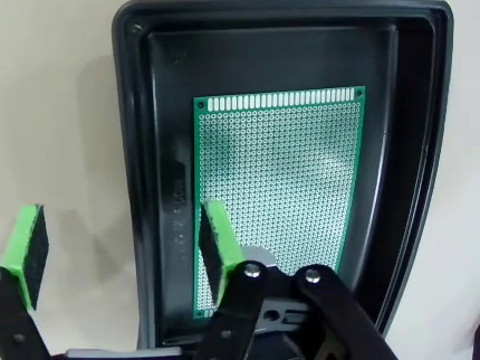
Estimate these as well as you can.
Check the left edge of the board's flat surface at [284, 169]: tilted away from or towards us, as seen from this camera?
towards

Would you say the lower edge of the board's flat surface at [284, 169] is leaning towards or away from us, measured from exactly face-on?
away

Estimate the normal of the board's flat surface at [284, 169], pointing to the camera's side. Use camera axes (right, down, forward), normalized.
(0.27, 0.44, -0.85)

